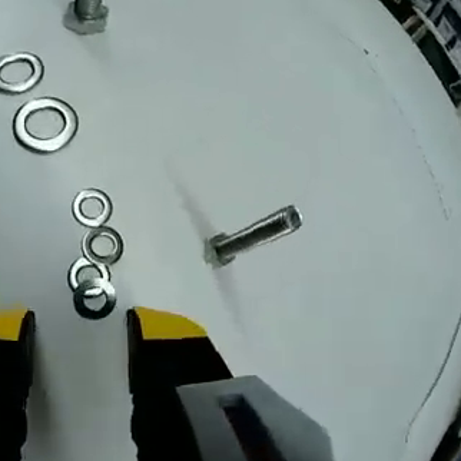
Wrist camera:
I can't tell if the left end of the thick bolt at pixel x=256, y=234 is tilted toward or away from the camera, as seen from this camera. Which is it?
away from the camera

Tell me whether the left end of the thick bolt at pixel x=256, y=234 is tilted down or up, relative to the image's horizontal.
down

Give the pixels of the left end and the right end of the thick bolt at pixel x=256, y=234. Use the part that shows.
x=211, y=253 and x=300, y=213

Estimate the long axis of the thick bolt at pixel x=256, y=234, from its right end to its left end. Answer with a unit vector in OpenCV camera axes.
x=-0.51, y=0.24, z=0.83

